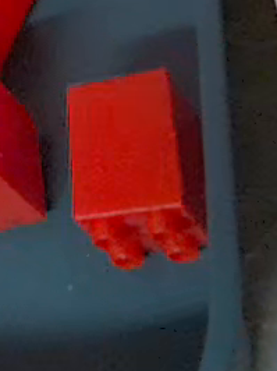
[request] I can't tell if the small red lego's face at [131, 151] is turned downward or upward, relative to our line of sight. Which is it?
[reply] upward
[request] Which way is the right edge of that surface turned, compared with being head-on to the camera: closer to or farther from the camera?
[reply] closer to the camera
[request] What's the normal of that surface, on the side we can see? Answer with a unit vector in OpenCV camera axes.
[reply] x=-0.32, y=-0.34, z=-0.89
